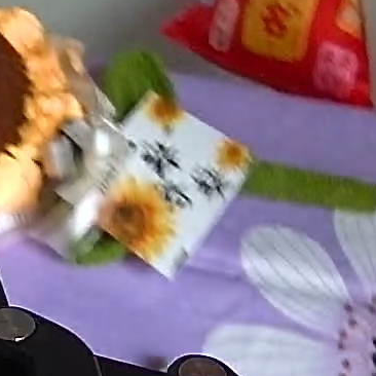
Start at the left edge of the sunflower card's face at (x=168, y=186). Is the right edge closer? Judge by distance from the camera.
no
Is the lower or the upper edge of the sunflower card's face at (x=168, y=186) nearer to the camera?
the lower edge
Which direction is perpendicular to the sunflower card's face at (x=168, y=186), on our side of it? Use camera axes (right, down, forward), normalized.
[0.23, -0.51, -0.83]
